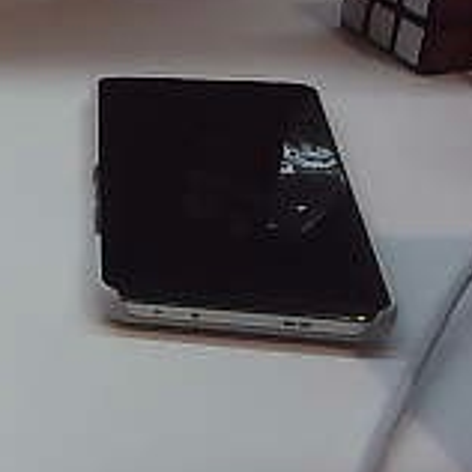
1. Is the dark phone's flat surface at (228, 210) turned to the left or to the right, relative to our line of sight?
Right
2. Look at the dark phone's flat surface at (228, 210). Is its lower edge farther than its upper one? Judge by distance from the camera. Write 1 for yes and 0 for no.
0
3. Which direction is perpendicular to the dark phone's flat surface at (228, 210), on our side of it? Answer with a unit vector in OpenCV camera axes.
x=0.13, y=-0.87, z=-0.48
